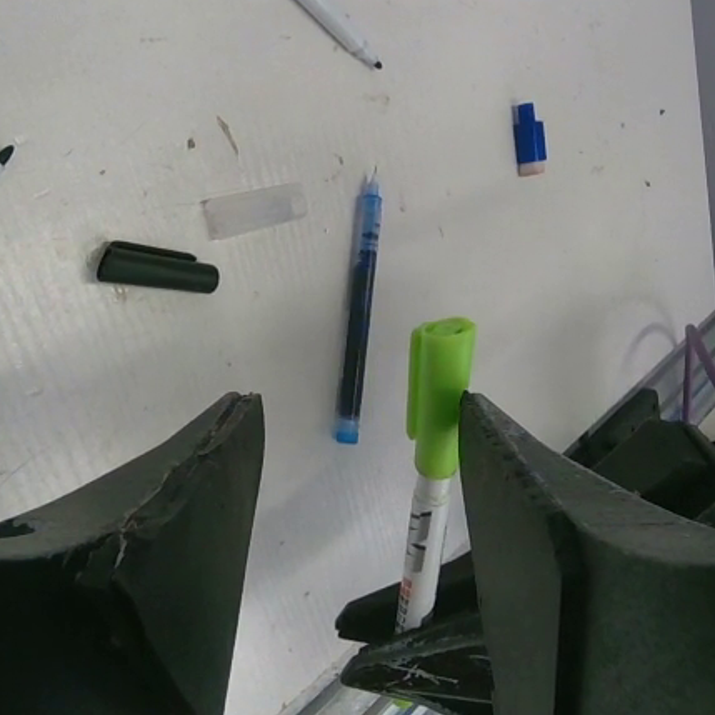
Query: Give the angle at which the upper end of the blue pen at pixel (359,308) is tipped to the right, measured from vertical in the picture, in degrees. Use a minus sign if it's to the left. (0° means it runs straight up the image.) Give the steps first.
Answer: Ends: upper (374,172); lower (345,443)
Result: 6
